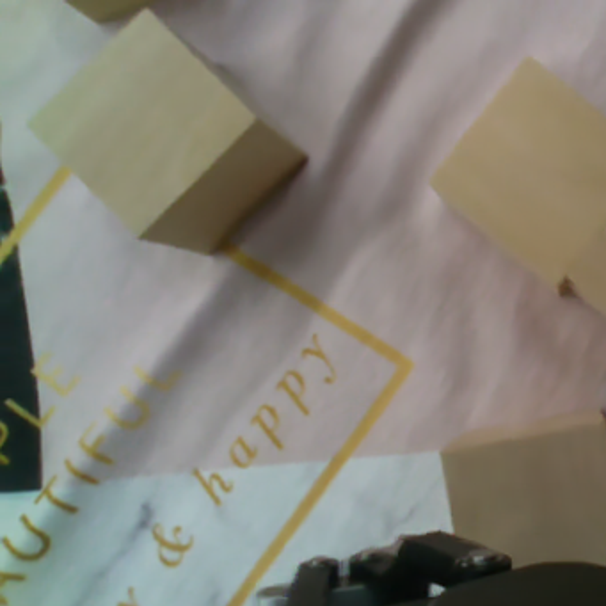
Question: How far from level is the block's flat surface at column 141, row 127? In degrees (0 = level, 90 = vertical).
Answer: 1 deg

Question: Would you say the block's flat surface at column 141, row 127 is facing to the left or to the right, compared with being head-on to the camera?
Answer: To the left

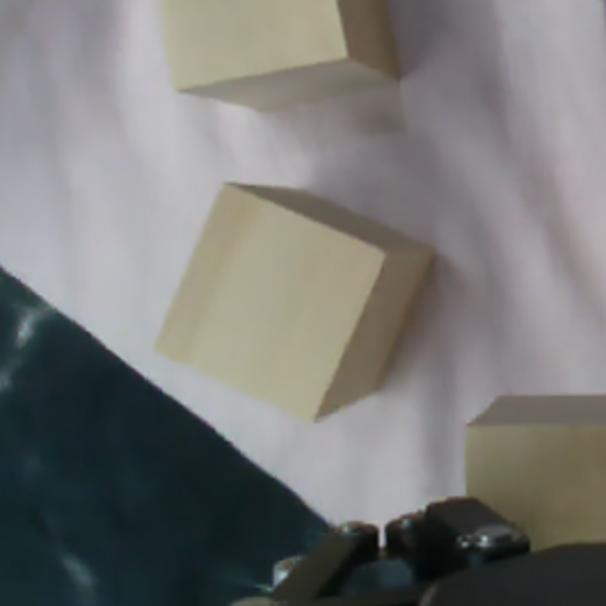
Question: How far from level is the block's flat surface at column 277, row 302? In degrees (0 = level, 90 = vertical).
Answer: 1 deg

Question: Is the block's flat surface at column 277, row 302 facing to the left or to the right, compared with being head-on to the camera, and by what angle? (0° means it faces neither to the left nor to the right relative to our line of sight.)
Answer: To the left by 22 deg

